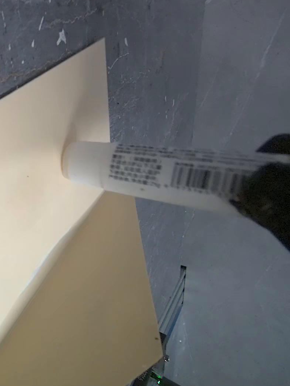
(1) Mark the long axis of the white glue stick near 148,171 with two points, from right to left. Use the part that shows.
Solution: 279,195 and 62,156
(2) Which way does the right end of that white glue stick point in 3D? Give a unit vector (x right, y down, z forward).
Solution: (0.96, 0.25, -0.16)
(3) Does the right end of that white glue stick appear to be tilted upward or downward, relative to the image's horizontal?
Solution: down
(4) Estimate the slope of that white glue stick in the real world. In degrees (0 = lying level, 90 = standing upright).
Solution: 83 degrees
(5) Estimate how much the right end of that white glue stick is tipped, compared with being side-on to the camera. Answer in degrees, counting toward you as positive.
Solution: 10
